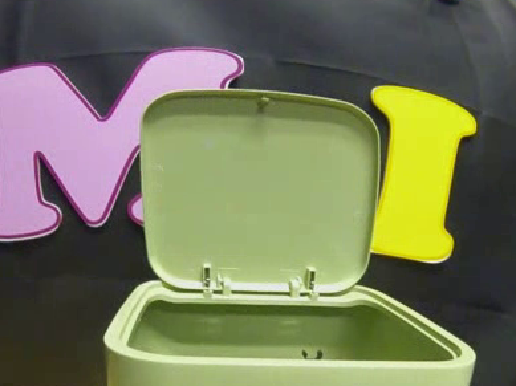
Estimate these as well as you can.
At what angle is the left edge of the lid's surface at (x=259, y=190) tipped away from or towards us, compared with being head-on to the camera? towards us by 6°
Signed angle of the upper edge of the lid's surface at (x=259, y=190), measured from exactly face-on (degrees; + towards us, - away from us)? 2
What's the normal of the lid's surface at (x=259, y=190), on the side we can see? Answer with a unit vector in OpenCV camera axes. (0.11, 0.04, -0.99)
